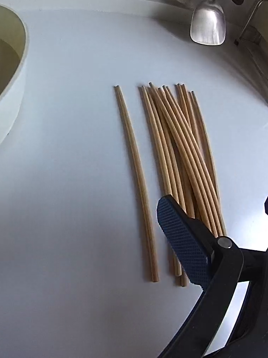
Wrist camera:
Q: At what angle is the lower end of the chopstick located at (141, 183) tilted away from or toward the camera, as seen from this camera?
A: 18 degrees toward
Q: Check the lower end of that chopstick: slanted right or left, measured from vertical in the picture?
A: right
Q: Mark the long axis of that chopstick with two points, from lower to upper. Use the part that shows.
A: (155, 282) and (117, 85)
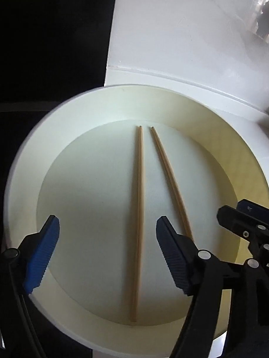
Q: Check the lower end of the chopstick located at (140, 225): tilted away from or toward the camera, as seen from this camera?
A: toward
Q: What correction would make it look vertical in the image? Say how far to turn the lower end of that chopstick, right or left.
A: turn it 2 degrees right
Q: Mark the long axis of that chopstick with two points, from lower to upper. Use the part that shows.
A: (132, 322) and (140, 126)
